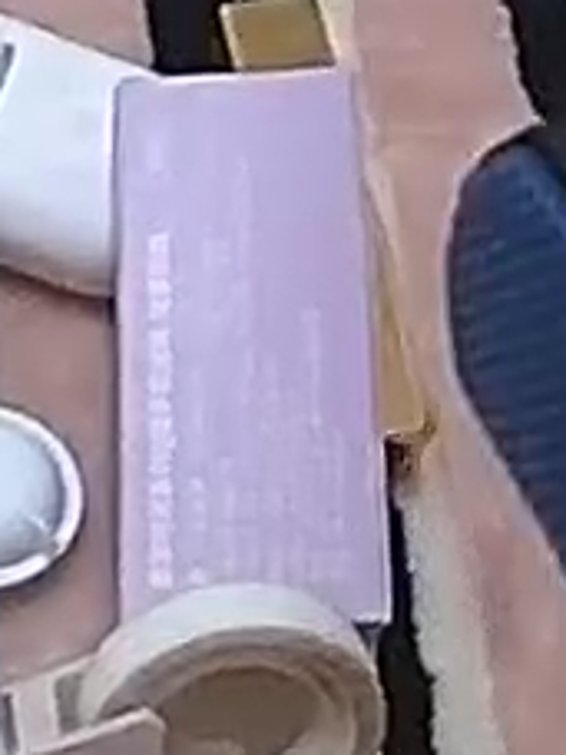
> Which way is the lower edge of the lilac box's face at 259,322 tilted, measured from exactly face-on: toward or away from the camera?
toward
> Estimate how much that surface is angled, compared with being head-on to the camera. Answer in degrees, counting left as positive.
-9
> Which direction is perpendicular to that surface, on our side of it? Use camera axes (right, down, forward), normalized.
[0.15, -0.34, -0.93]
